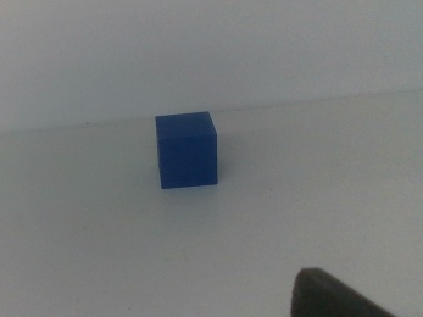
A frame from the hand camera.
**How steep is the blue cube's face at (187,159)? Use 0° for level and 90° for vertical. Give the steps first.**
Normal (right, down, forward): [0.10, 0.60, -0.79]
Up: [-0.03, -0.87, -0.49]
Result: 82 degrees

